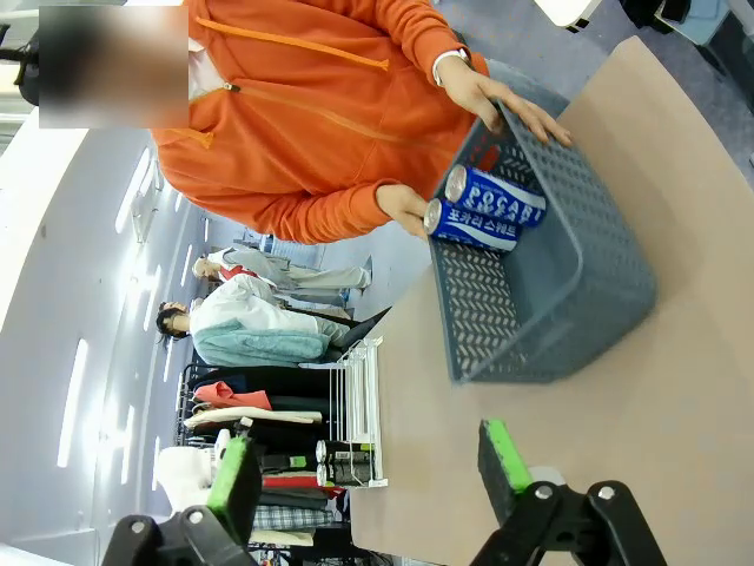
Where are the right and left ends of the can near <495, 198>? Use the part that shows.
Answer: <544, 215> and <446, 181>
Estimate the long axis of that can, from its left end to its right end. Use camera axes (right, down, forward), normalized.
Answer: [0.93, 0.19, 0.30]
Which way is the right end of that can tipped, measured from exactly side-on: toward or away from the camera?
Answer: away from the camera
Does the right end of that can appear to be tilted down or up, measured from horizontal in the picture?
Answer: down
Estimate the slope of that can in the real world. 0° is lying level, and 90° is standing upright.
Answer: 87 deg
